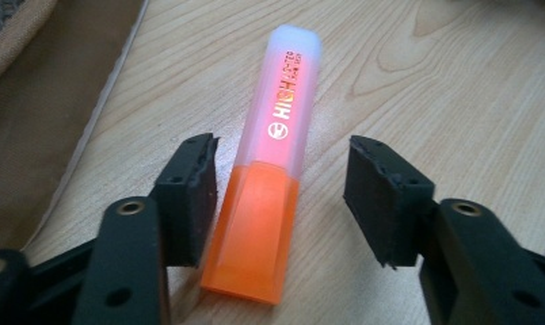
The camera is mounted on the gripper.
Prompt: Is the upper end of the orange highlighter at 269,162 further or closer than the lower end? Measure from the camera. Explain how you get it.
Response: Ends: upper 298,27; lower 241,297
Axis, lower to upper (right, down, forward): (0.18, -0.85, 0.49)
Result: Further.

